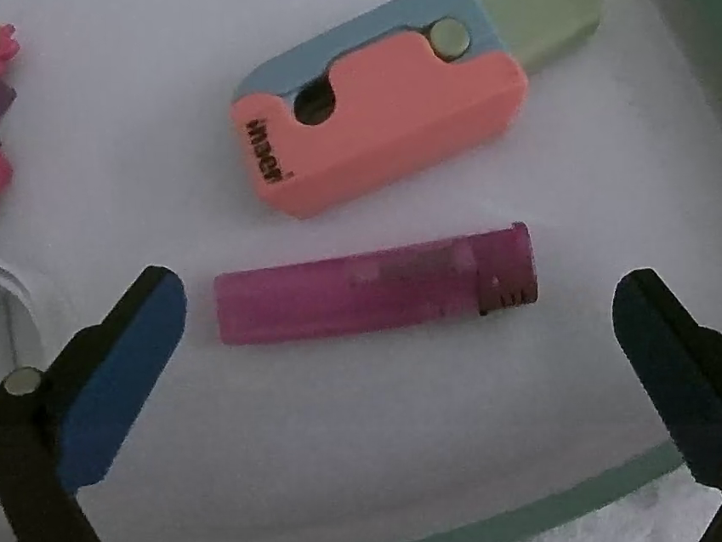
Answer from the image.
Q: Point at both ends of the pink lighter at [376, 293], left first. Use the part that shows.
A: [215, 314] and [536, 262]
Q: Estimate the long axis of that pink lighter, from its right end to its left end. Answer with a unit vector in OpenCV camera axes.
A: x=-0.97, y=0.17, z=0.16
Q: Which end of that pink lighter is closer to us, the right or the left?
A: The right end
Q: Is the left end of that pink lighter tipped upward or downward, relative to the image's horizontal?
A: Downward
